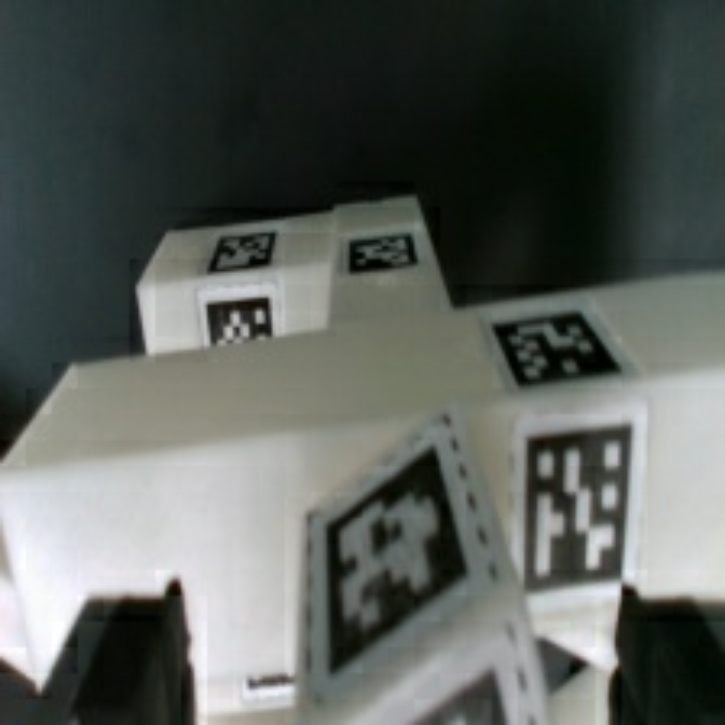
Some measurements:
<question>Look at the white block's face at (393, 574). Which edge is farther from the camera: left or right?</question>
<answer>the left edge</answer>
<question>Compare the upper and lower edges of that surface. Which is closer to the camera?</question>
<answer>the lower edge</answer>
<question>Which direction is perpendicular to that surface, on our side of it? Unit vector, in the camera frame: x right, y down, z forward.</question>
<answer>(-0.39, -0.82, -0.42)</answer>
